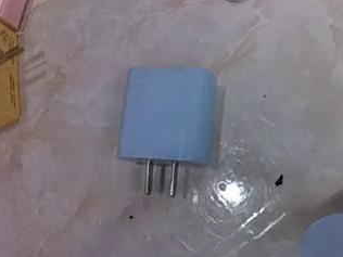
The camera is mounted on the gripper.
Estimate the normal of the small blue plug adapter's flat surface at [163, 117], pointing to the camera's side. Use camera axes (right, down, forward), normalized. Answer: (-0.31, -0.18, -0.93)
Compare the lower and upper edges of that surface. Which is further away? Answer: The upper edge.
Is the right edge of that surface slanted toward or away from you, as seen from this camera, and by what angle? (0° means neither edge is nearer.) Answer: Toward me by 20°.
